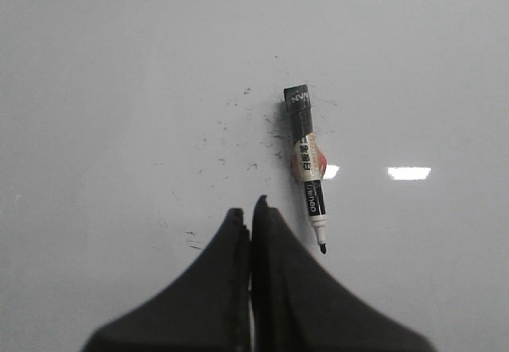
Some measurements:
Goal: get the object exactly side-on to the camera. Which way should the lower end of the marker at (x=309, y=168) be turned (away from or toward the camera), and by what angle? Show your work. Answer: Ends: lower (x=323, y=253); upper (x=296, y=86)
Axis, upper to lower (right, down, forward): [0.16, 0.99, 0.03]
Result: Turn it 2 degrees toward the camera.
